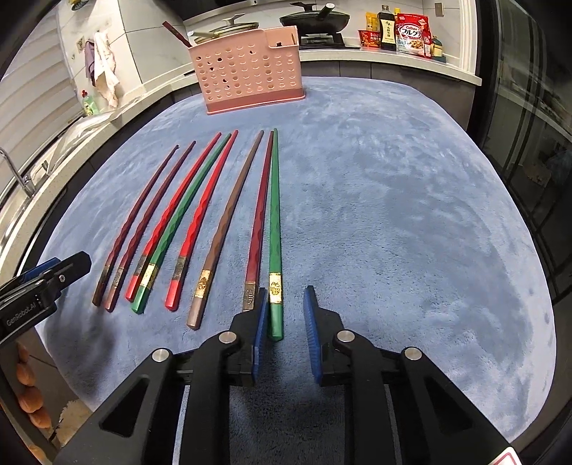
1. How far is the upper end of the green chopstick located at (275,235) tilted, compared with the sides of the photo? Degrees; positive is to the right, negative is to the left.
0
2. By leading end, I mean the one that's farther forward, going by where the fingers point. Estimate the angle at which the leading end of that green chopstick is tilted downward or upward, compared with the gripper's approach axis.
upward by 37 deg
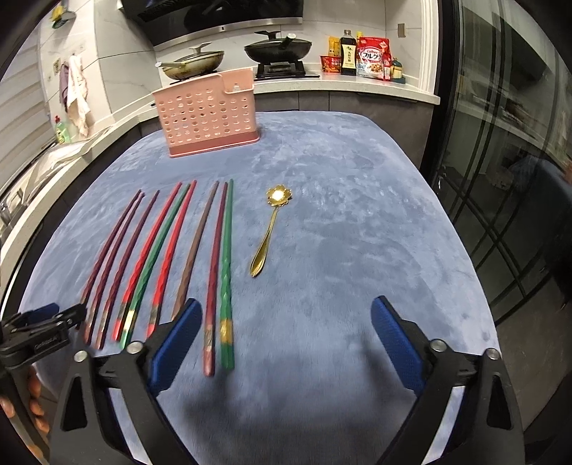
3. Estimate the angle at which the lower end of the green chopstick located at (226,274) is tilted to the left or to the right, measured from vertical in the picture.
to the left by 1 deg
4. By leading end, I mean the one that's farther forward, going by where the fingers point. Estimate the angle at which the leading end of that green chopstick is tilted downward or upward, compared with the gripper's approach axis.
upward by 33 deg
